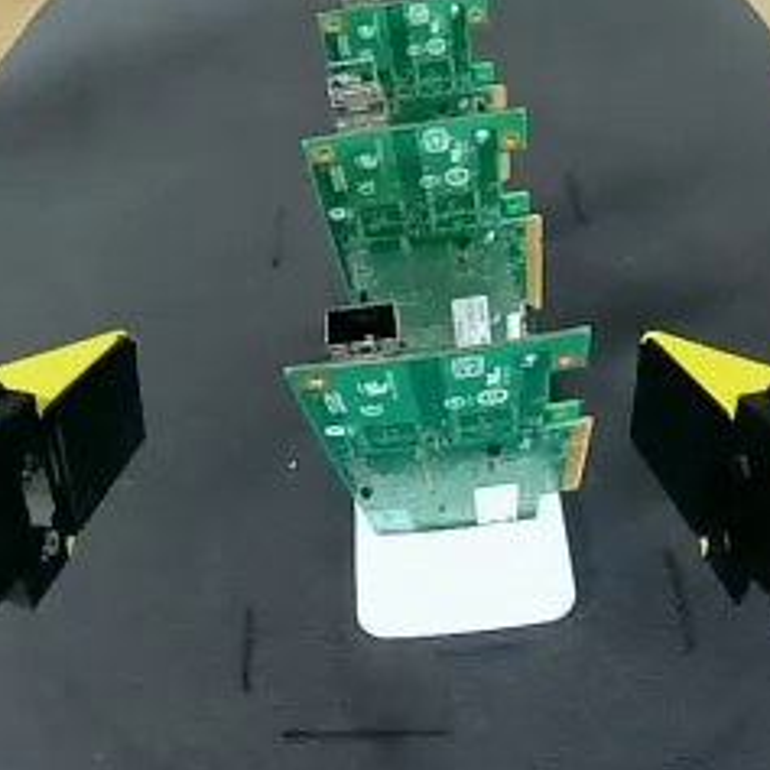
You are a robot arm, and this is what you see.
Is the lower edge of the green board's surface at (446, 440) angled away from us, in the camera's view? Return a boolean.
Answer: true
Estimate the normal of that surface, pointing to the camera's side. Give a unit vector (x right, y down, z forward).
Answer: x=0.04, y=0.86, z=-0.52
